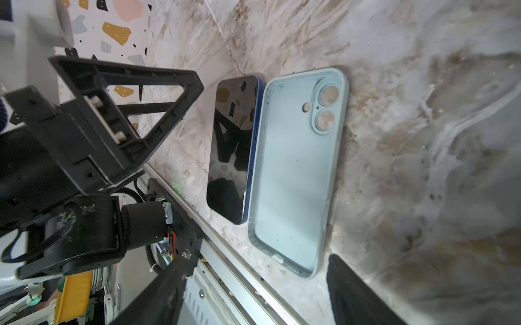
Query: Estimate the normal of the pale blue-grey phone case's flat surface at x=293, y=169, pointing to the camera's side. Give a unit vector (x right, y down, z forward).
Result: x=-0.66, y=-0.03, z=-0.75
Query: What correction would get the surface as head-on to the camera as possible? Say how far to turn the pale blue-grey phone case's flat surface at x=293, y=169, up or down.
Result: 0 degrees.
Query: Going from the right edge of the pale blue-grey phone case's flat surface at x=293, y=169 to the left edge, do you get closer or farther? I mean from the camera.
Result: Farther.
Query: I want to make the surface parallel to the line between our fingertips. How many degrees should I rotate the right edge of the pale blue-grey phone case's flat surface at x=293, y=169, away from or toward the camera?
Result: Turn it 43 degrees away from the camera.
